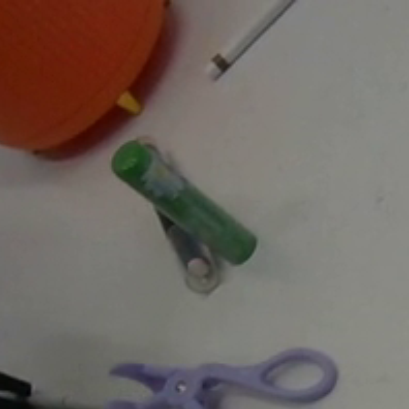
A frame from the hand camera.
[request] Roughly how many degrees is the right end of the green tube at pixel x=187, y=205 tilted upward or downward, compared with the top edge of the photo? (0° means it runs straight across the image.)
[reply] Down by 38°
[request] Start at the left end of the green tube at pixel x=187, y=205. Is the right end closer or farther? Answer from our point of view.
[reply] Farther
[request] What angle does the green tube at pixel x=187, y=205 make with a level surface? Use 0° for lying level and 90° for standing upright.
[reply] 89°
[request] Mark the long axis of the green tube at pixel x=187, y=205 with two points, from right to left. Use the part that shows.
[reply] x=250, y=255 and x=117, y=150
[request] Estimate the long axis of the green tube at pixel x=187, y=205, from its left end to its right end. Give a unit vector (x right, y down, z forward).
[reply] x=0.66, y=0.55, z=0.51
